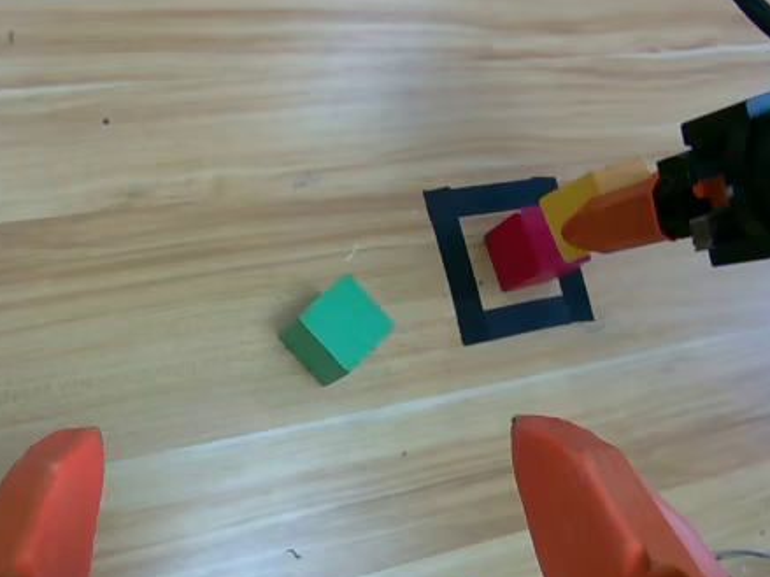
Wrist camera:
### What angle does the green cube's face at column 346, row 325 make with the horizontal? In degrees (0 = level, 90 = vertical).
1 deg

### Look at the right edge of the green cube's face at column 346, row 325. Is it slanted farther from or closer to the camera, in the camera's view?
Farther

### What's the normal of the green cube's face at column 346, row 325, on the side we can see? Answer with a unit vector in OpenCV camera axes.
x=0.38, y=-0.31, z=-0.87

